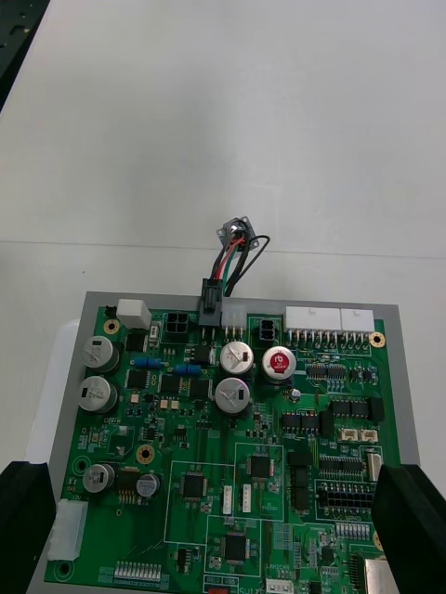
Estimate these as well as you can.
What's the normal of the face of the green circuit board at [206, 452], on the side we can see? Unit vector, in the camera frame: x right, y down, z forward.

[-0.03, -0.40, -0.92]

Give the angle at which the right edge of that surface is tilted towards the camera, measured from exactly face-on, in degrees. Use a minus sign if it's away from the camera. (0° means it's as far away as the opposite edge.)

4

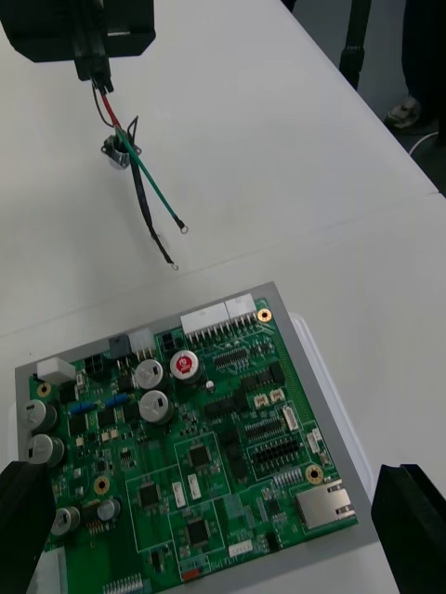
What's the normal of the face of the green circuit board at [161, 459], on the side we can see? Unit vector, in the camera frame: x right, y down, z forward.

[-0.13, -0.43, -0.89]

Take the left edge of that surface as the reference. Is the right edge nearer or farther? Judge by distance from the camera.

nearer

